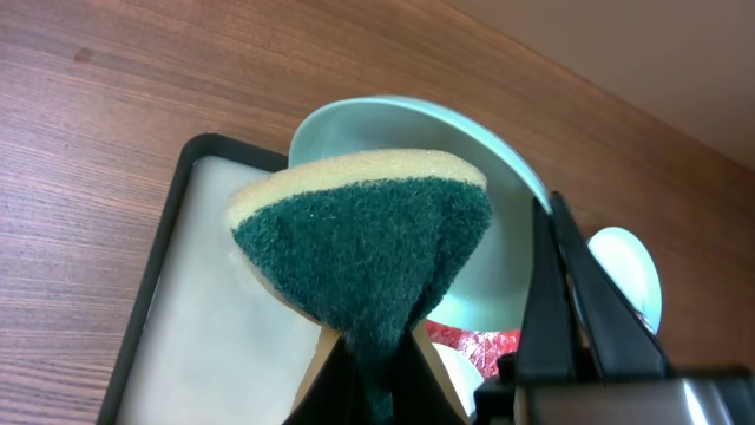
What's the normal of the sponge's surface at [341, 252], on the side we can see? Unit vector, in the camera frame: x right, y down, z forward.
[0.02, 0.14, -0.99]
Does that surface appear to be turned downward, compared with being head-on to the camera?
yes
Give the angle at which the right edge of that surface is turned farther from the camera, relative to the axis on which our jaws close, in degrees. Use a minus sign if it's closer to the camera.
1
